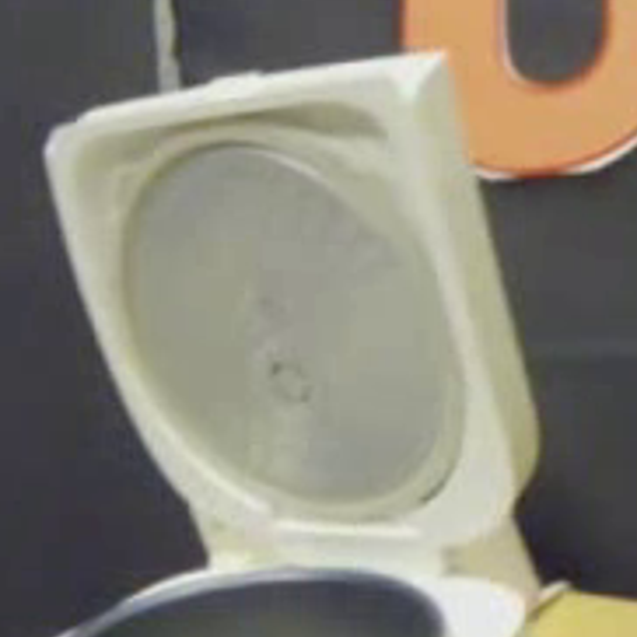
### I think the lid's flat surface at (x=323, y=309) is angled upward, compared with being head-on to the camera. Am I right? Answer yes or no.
no

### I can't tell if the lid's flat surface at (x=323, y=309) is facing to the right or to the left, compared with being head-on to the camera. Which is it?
left

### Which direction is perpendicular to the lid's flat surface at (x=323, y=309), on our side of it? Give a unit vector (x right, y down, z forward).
(-0.57, 0.30, -0.77)

